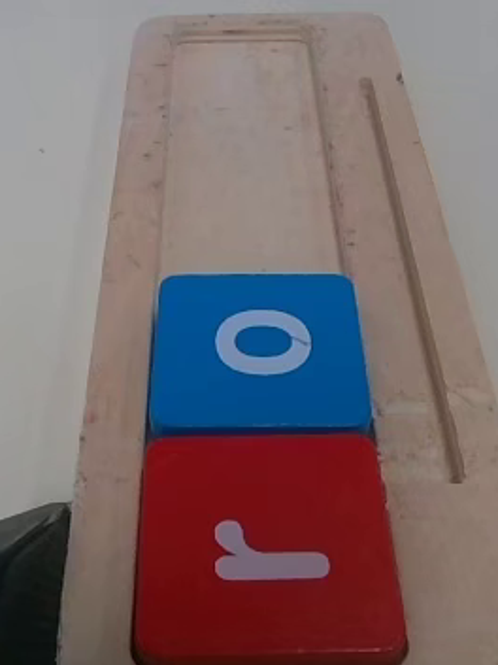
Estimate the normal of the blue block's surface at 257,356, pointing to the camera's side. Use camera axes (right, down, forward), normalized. x=0.02, y=-0.72, z=-0.69
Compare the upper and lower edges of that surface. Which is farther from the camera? upper
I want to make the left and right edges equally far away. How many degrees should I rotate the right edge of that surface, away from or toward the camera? turn it toward the camera by 2°
